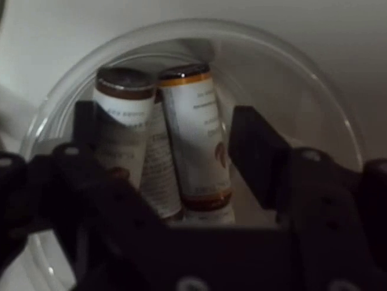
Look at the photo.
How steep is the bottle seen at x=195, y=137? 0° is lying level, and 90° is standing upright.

7 deg

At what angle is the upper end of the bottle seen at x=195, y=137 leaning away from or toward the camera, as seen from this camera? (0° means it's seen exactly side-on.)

7 deg toward

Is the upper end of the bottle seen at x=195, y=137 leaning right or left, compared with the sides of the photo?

Left

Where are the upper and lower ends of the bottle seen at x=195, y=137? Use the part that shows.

x=182, y=65 and x=210, y=214

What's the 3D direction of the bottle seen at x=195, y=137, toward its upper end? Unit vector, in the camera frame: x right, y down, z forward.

x=-0.16, y=-0.98, z=-0.14

